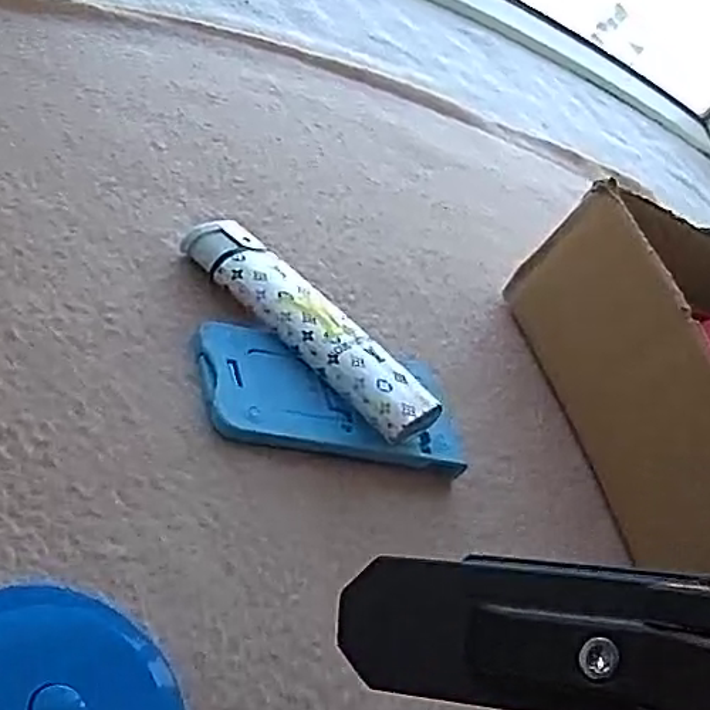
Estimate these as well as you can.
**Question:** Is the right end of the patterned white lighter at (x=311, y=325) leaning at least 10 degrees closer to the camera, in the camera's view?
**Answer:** Yes.

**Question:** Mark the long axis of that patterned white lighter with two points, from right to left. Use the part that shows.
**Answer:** (x=421, y=435) and (x=195, y=221)

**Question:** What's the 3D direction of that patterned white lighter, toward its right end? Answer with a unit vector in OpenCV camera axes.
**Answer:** (0.69, 0.67, -0.28)

